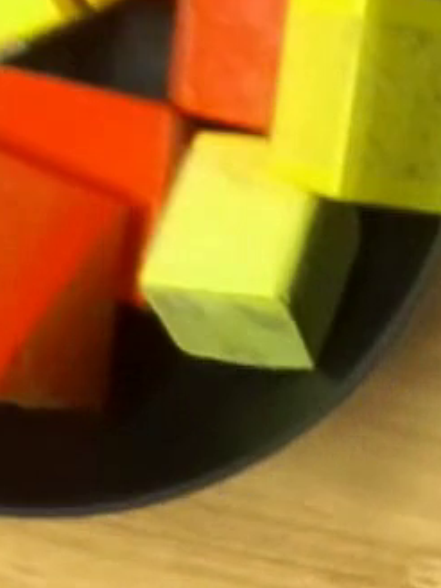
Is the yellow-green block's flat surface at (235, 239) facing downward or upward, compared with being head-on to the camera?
upward
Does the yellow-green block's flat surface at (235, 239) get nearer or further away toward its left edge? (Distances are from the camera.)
further away
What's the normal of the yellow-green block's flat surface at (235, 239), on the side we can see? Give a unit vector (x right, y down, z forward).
[-0.44, -0.33, -0.84]
